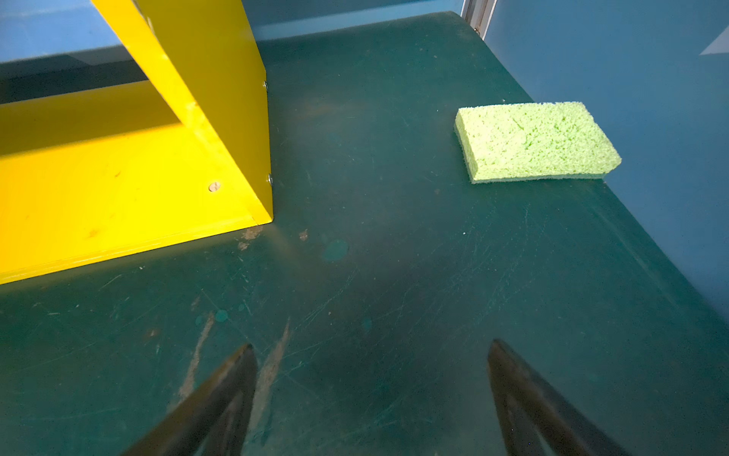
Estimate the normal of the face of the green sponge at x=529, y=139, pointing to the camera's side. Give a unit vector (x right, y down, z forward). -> [-0.03, -0.46, -0.89]
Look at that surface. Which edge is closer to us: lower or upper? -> the lower edge
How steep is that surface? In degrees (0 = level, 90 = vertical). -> 1°
